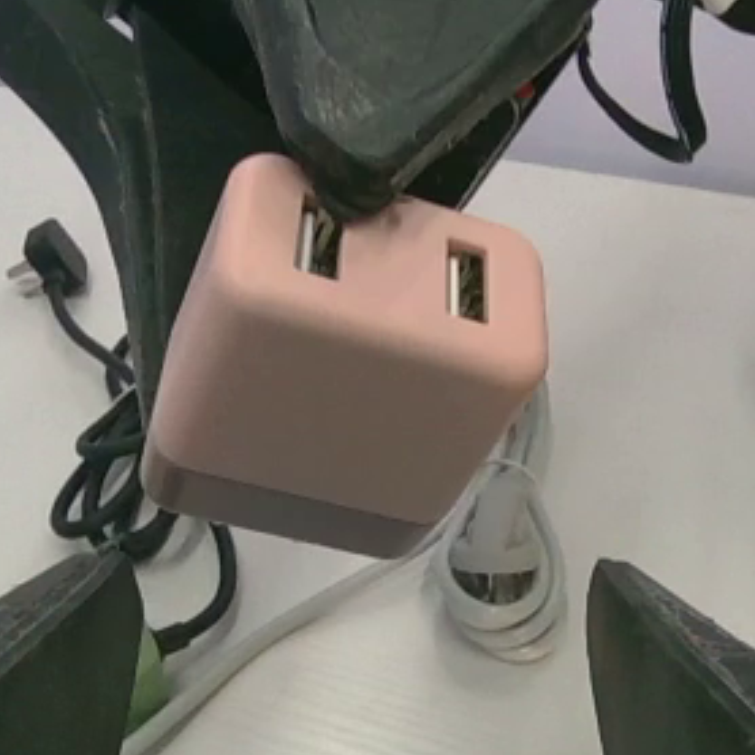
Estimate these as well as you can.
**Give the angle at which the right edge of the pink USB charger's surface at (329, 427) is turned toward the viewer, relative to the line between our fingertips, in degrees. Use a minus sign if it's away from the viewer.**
1

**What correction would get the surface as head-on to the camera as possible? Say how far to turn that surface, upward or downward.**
Turn it up by 48°.

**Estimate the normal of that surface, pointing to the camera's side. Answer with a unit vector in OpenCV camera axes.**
x=-0.04, y=0.71, z=-0.71

